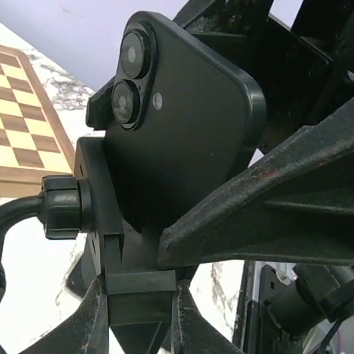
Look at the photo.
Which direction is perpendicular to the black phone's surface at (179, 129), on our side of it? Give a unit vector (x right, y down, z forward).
(-0.78, 0.14, -0.61)
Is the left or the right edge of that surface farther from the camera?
Left.
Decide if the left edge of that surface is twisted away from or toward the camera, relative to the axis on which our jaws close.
Away.
